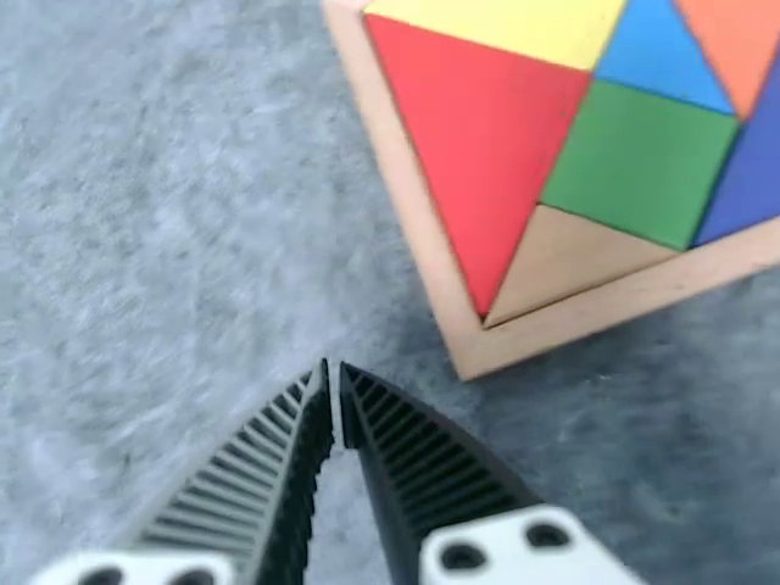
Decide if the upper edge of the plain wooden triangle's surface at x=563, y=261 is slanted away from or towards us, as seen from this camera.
away

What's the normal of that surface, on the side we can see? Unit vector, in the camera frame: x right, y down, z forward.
x=-0.25, y=-0.14, z=-0.96

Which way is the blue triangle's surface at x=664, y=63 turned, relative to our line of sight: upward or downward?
up

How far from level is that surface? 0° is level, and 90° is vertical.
2°

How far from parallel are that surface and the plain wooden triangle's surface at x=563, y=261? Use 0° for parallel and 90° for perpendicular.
3°

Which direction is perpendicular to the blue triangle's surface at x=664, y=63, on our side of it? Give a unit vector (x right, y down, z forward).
x=-0.23, y=-0.19, z=-0.96

